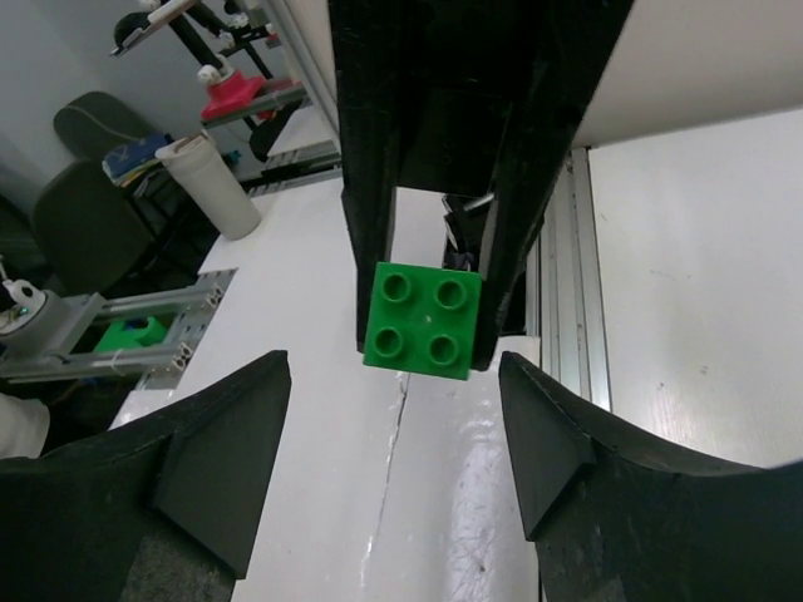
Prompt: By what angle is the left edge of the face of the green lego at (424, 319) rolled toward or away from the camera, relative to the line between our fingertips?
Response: toward the camera by 3 degrees

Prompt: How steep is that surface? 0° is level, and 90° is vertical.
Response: 53 degrees

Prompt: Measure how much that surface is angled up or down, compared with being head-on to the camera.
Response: down by 8 degrees

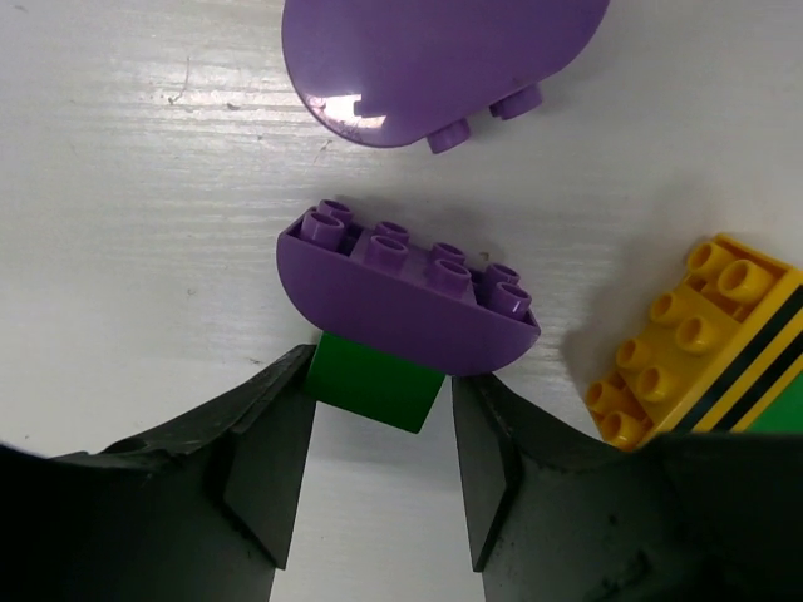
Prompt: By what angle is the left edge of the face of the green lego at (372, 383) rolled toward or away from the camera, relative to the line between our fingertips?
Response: away from the camera by 4 degrees

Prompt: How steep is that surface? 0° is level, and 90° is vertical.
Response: 1 degree

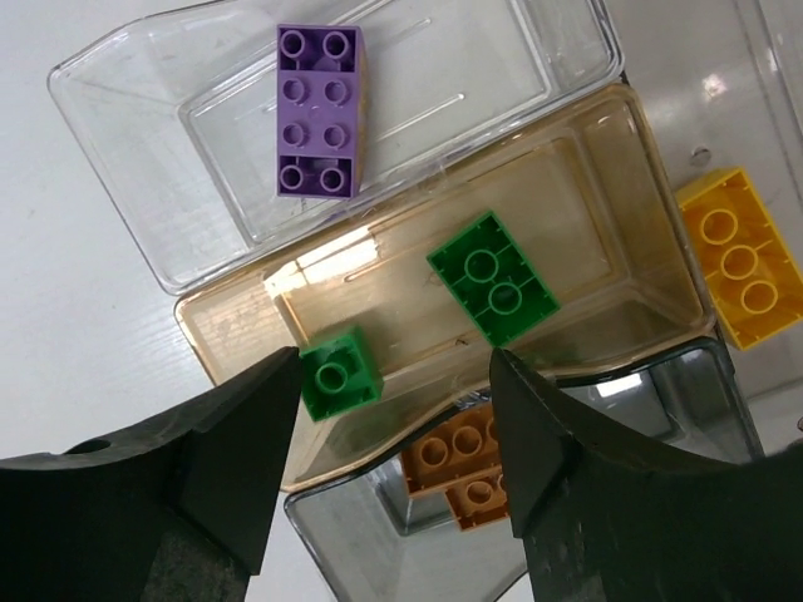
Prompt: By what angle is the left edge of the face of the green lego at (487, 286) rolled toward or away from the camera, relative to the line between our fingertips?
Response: away from the camera by 5 degrees

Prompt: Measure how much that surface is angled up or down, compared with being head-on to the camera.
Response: down by 7 degrees

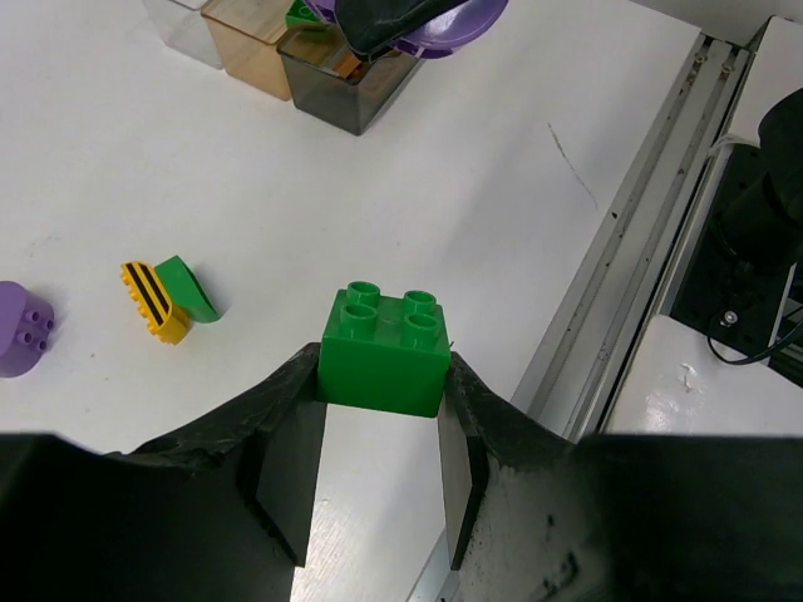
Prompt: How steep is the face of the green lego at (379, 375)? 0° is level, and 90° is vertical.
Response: 48 degrees

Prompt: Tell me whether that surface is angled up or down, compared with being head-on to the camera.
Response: down

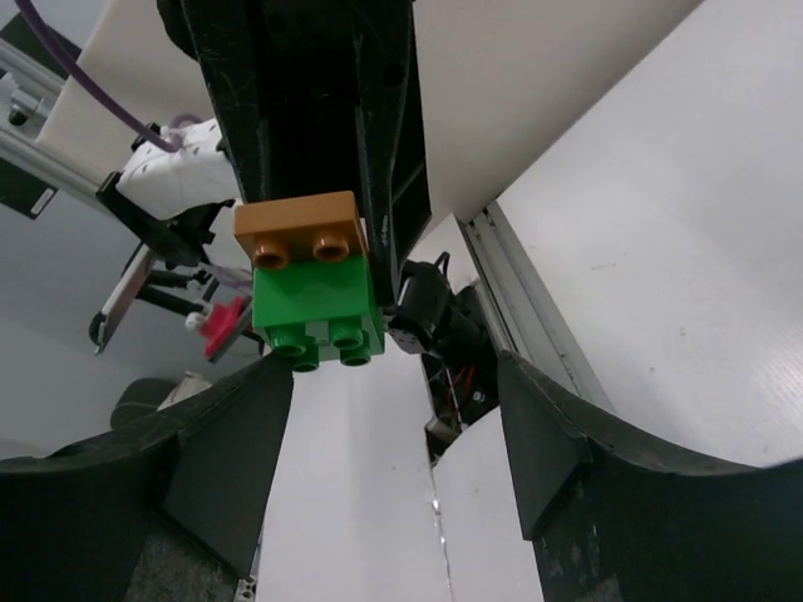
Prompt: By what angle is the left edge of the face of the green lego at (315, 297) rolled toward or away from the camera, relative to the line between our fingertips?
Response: away from the camera by 6 degrees

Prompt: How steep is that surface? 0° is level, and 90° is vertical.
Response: 44 degrees

